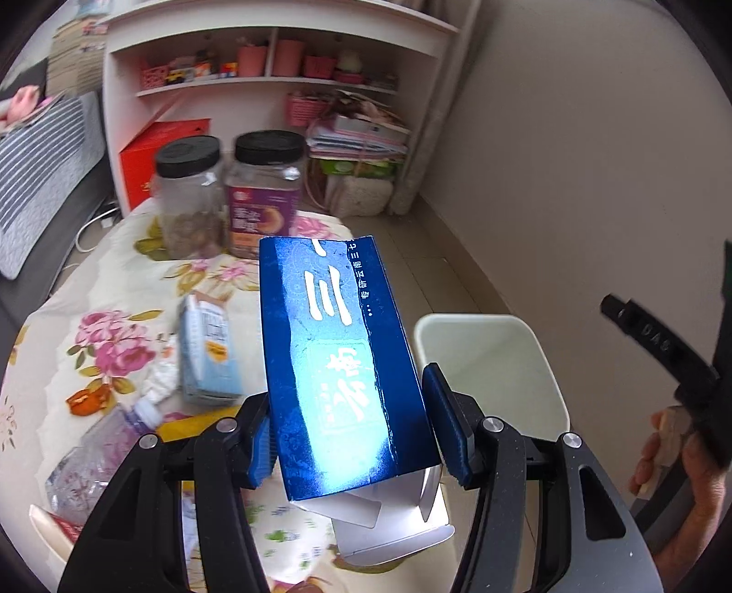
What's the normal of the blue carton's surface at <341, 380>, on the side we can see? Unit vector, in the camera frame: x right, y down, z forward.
x=0.23, y=-0.52, z=-0.82
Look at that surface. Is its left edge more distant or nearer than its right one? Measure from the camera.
Nearer.
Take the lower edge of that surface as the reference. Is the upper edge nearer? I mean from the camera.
No.
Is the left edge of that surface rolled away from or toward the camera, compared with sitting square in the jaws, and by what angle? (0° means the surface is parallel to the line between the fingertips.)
Toward by 12°.
